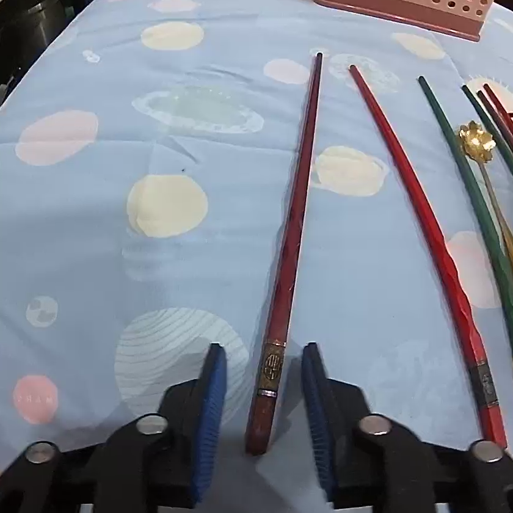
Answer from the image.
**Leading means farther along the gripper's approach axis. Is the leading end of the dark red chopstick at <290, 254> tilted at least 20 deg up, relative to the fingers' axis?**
yes

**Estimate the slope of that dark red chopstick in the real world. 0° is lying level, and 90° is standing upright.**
0 deg

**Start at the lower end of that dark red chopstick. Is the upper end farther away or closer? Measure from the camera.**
farther away

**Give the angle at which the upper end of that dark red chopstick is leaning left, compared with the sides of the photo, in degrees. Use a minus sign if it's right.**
-9

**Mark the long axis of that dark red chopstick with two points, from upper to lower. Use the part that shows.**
<318, 52> and <255, 455>

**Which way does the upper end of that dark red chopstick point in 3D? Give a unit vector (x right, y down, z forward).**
[0.18, -0.85, 0.50]

